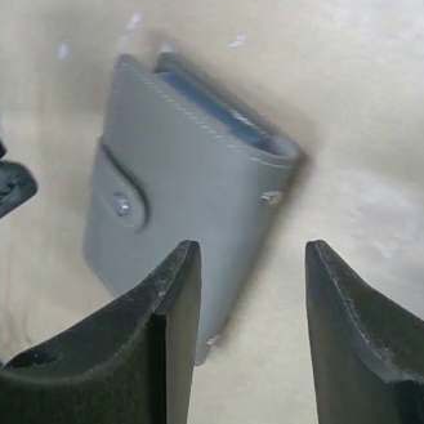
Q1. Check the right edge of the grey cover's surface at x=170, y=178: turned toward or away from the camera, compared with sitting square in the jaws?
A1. Toward

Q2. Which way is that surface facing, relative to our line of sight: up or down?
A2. Down

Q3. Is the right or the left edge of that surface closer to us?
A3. Right

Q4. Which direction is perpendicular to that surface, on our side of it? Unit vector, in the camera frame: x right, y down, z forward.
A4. [-0.70, 0.25, -0.67]

